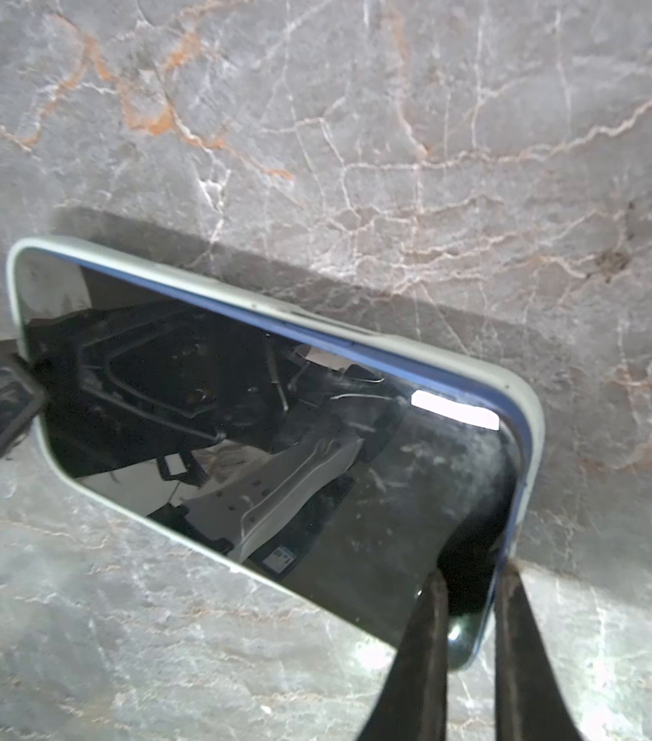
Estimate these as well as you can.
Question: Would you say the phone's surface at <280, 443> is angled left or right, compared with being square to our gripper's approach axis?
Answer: Left

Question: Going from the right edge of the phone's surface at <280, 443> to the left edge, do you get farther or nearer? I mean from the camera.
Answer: Farther

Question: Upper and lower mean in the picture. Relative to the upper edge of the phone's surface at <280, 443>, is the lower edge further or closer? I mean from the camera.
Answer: Further

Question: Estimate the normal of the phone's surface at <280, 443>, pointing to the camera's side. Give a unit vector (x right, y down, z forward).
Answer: x=-0.57, y=0.28, z=-0.78

